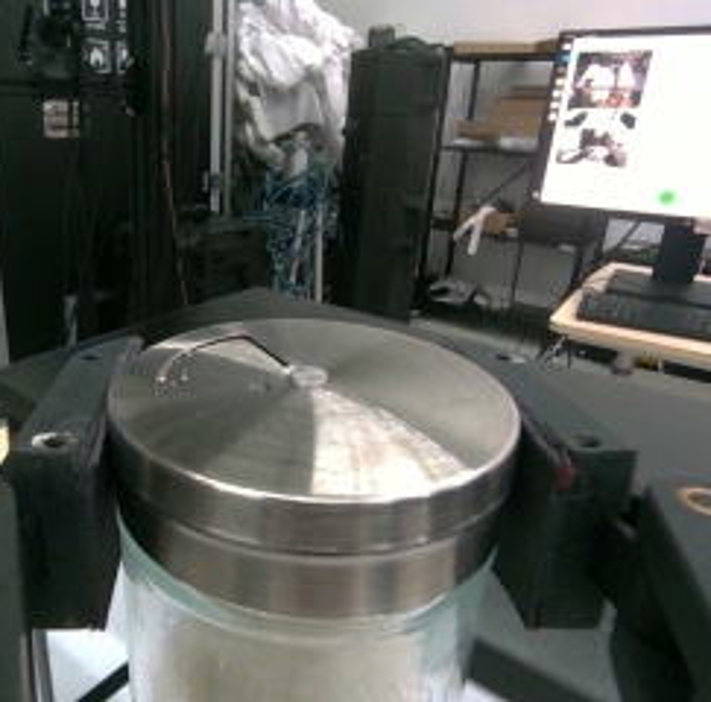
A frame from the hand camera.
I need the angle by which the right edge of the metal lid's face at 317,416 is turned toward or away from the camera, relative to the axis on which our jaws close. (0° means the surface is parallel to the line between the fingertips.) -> 1° away
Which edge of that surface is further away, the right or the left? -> Right
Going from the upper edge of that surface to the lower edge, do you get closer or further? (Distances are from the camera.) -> Closer
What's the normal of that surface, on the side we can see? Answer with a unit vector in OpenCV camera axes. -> [0.10, -0.90, -0.43]
